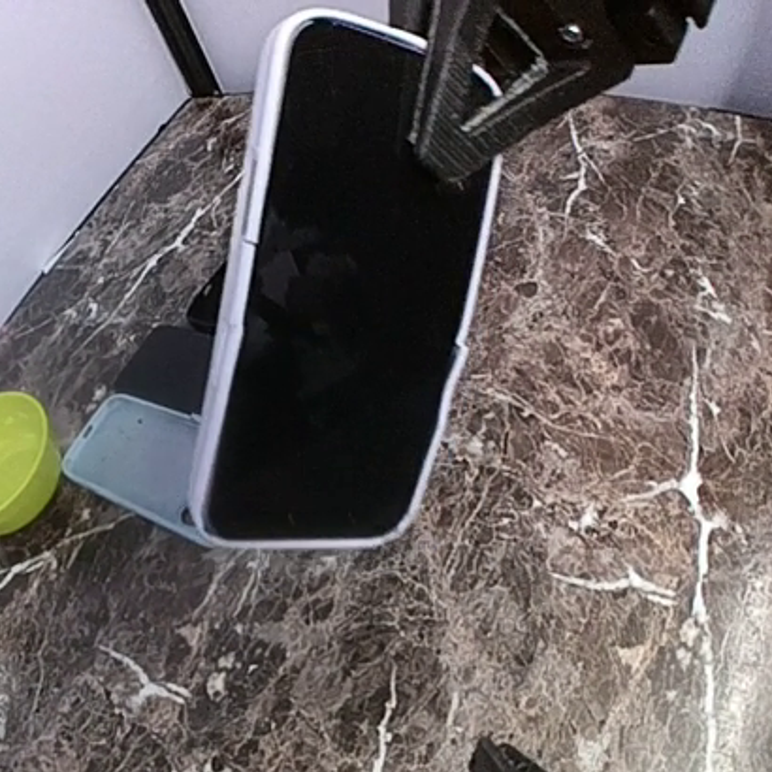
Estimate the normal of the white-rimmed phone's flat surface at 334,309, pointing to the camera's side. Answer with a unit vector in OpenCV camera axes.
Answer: (0.53, 0.28, -0.80)
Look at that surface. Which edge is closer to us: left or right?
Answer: Left
